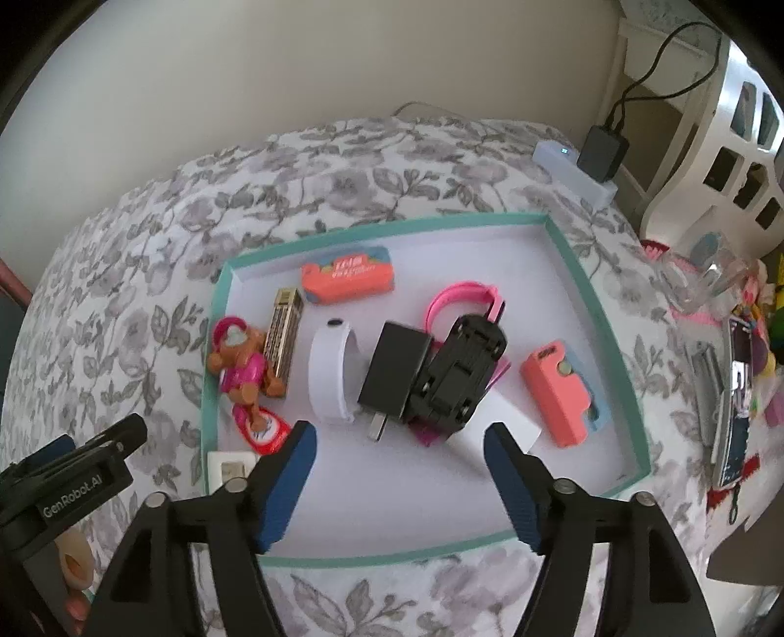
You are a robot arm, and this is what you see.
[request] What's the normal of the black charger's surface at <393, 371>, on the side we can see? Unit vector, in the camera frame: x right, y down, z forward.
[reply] x=-0.15, y=-0.38, z=-0.91
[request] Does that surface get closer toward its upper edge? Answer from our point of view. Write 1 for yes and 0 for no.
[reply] 0
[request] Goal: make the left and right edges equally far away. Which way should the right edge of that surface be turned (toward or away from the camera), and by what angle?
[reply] turn it away from the camera by 9 deg
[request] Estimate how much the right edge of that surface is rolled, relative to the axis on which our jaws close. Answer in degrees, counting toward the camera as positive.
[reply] 8
